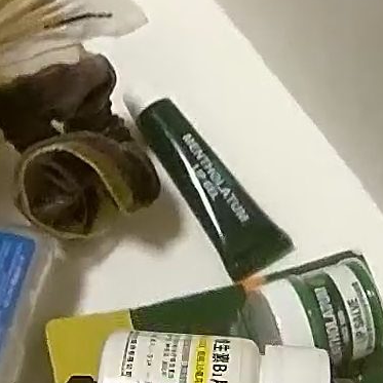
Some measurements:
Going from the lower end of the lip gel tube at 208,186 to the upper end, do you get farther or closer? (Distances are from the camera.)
farther

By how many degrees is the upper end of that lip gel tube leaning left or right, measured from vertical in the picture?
36 degrees left

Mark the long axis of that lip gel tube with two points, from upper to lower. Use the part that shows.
147,104 and 268,268

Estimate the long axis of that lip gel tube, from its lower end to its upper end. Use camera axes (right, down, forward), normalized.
[-0.57, -0.78, 0.24]

